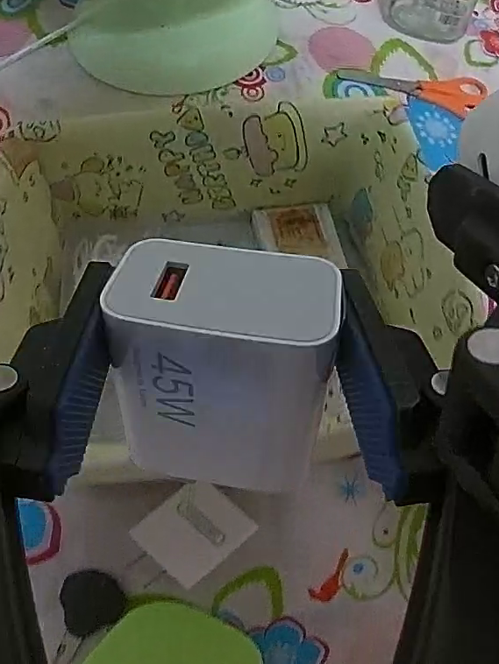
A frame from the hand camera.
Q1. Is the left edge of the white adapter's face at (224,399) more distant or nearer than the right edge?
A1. more distant

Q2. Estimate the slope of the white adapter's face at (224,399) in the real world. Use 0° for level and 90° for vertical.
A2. 59 degrees

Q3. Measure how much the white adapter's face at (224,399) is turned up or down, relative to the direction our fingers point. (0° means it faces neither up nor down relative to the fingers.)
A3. down by 3 degrees

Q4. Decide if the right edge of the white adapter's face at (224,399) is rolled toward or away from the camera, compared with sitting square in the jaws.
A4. toward

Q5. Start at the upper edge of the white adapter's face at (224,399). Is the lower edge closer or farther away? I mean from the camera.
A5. farther away

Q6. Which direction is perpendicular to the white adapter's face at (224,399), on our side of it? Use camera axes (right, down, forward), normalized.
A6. x=-0.15, y=0.61, z=-0.78

